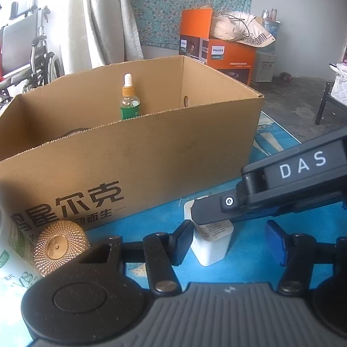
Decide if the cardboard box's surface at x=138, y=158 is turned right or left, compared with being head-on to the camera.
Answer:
Right
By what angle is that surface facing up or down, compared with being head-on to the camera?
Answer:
Down by 37 deg
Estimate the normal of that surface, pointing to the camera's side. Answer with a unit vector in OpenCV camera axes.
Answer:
x=0.37, y=0.63, z=-0.68
